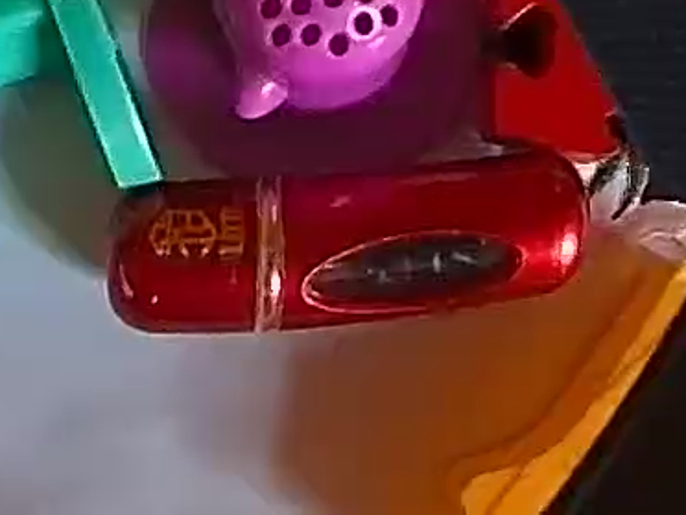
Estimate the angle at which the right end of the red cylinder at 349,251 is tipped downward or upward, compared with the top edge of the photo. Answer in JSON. {"direction": "up", "degrees": 5}
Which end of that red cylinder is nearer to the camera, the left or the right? The left end.
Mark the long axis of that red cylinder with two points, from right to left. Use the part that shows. 589,216 and 106,261
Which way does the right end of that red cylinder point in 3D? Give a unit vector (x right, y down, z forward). x=0.99, y=-0.05, z=0.15
